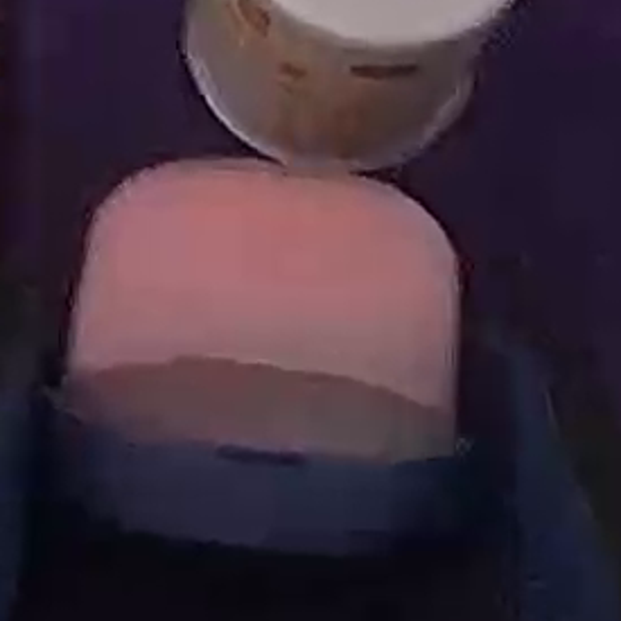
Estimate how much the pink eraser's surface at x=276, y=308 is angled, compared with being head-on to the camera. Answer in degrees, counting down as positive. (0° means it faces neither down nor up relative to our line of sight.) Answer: -20
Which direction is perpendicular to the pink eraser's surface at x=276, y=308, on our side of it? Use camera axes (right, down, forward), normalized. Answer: (0.03, -0.34, -0.94)
